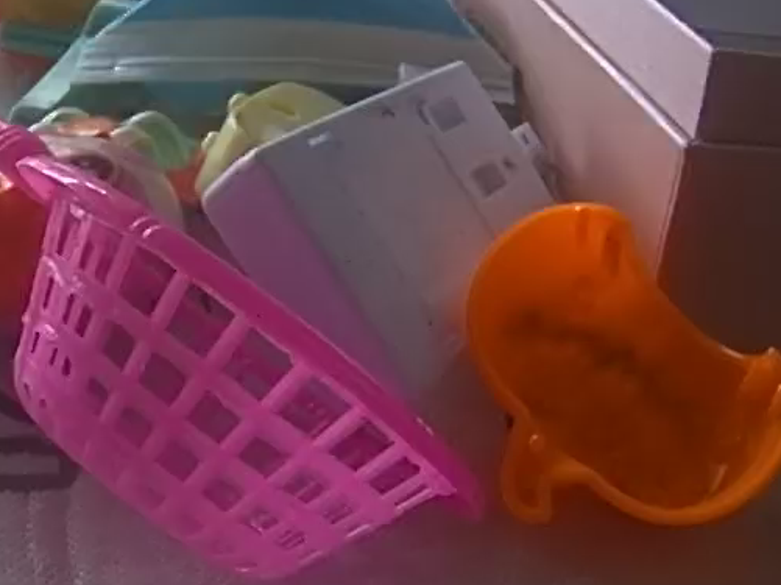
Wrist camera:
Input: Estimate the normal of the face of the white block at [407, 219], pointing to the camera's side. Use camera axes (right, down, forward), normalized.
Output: (0.65, -0.39, -0.65)
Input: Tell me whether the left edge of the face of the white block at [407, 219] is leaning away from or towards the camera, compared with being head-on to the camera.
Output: Towards.
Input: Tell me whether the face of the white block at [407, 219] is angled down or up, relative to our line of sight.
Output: Up.
